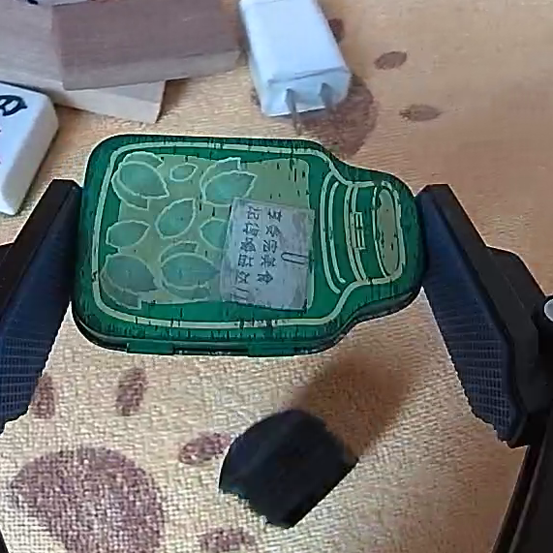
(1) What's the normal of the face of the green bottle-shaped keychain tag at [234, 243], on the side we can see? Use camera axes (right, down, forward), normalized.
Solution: x=0.08, y=-0.23, z=-0.97
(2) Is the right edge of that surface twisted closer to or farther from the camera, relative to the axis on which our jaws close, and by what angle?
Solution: 1° farther
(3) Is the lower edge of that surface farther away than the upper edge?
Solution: no
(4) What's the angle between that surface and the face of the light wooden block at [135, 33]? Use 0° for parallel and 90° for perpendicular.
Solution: 14°
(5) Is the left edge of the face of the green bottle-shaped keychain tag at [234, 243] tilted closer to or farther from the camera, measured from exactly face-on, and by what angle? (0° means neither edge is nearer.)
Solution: 1° closer
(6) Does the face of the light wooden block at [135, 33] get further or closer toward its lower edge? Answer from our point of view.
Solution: closer
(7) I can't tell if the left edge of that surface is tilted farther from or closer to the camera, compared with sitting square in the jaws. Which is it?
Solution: closer
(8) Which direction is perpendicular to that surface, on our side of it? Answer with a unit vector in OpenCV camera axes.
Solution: x=0.30, y=-0.17, z=-0.94
